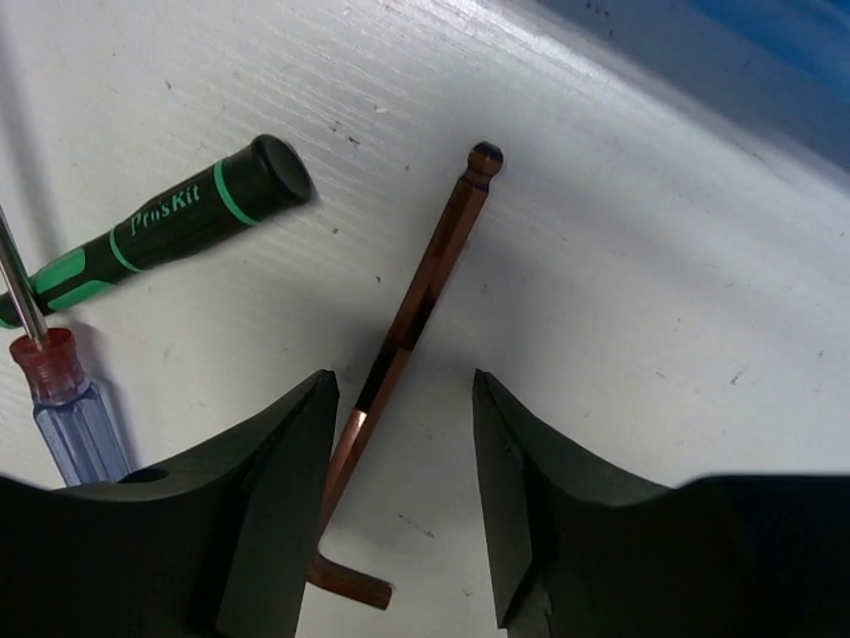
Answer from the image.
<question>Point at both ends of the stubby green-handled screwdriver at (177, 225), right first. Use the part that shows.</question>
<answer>(301, 160) and (34, 300)</answer>
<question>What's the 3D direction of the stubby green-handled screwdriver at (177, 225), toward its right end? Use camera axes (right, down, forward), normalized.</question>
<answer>(0.89, -0.32, -0.32)</answer>
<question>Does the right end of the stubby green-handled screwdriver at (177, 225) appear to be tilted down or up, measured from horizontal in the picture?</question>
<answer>Up.</answer>
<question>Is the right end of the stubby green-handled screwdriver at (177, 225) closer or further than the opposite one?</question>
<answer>Closer.</answer>
